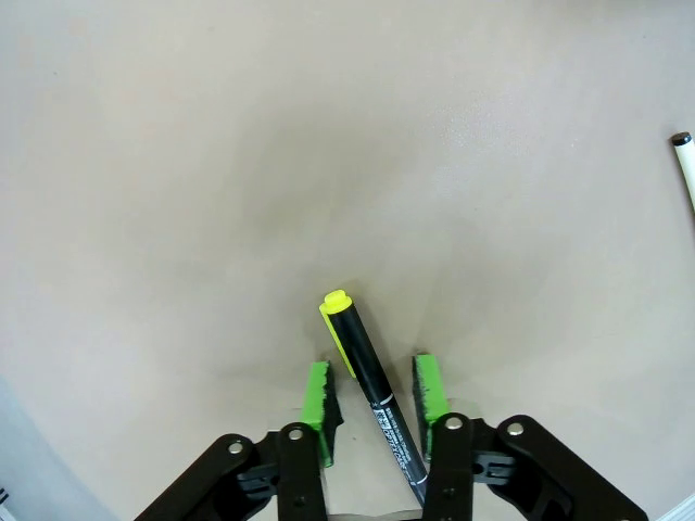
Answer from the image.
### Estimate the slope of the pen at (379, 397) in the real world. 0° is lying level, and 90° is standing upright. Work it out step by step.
Ends: lower (429, 501); upper (331, 292)
Axis, upper to lower (right, down, forward): [0.39, 0.90, 0.21]
Up: [-0.07, 0.25, -0.97]
Result: 0 degrees

